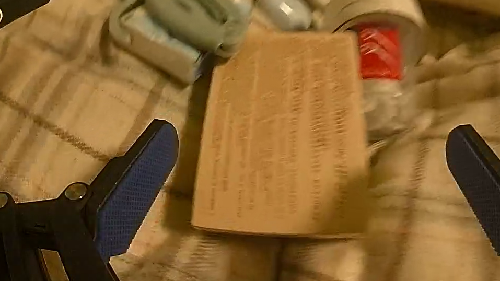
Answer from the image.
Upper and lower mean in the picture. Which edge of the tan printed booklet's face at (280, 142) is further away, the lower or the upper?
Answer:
the upper edge
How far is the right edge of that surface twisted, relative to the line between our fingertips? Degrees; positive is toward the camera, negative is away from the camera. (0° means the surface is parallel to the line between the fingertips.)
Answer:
-2
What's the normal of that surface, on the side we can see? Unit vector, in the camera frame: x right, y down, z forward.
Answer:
x=-0.13, y=-0.36, z=-0.92
